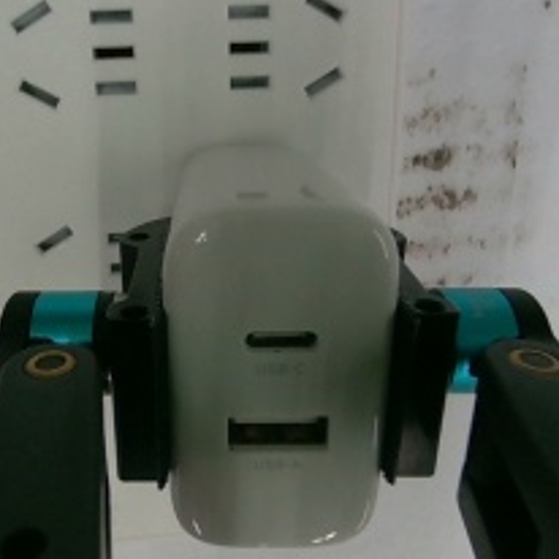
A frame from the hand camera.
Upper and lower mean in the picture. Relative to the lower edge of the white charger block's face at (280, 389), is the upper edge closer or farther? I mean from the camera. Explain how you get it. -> Normal (right, down, forward): (0.16, 0.34, -0.93)
Result: Closer
